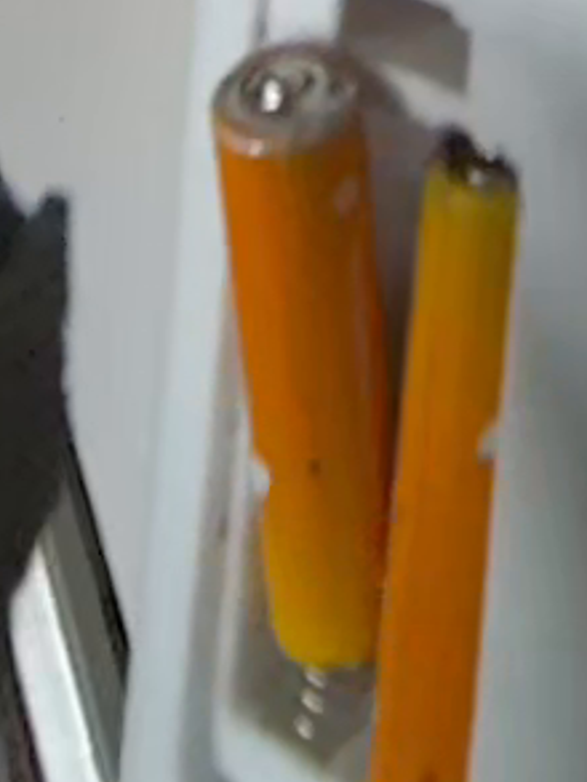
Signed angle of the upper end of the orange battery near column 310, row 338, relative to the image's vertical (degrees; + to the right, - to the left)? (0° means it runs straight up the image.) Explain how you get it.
Ends: upper column 287, row 43; lower column 336, row 674
Result: -4
